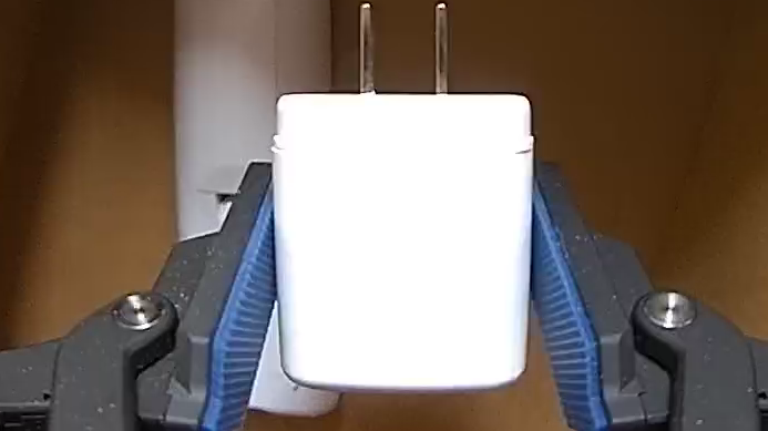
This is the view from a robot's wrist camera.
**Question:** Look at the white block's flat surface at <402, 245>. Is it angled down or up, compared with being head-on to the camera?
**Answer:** down

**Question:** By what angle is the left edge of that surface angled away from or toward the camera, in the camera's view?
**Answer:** 3 degrees away

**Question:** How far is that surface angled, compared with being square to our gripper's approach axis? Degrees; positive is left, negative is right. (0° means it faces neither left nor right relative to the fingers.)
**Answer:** 3

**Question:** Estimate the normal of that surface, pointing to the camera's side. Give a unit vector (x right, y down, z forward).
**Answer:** [-0.08, 0.19, -0.98]

